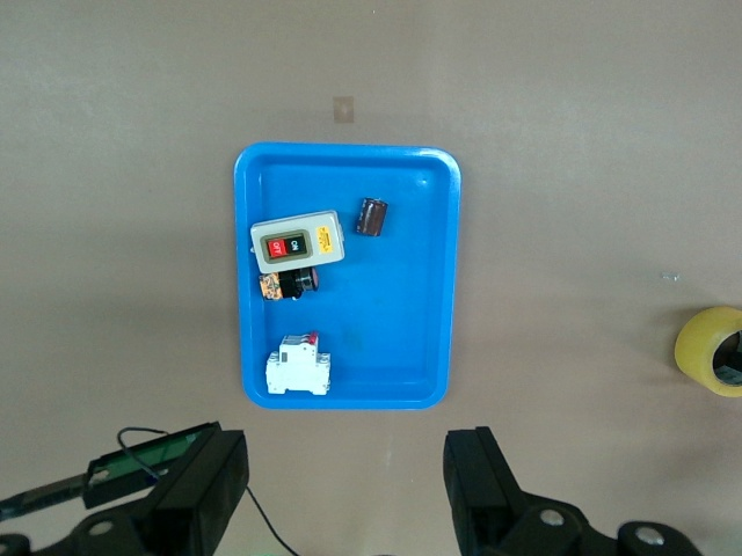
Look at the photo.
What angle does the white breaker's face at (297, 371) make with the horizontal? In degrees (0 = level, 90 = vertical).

3°

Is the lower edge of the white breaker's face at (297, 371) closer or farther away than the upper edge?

farther away

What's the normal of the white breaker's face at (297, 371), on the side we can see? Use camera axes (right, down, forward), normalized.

[0.04, 0.17, -0.98]

